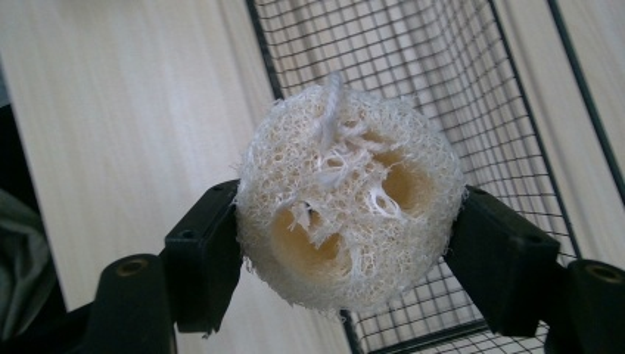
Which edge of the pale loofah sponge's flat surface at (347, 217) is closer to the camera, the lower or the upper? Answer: the upper edge
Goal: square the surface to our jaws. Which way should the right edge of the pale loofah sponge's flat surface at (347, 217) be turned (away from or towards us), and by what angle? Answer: turn it away from us by 1 degree
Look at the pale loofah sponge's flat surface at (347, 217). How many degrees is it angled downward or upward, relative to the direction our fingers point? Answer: upward by 4 degrees
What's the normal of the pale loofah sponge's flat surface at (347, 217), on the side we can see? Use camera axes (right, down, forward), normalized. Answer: [-0.01, 0.24, -0.97]
